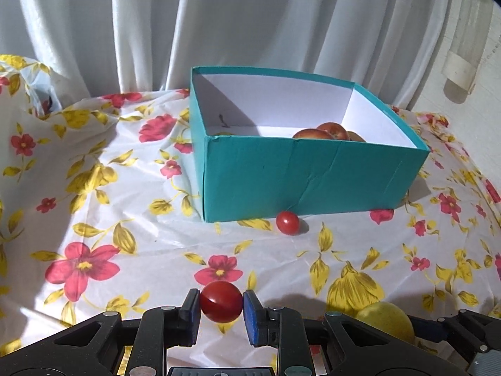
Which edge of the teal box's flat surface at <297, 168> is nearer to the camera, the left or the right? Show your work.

Normal (right, down, forward): [0.22, 0.68, -0.70]
Result: Left.

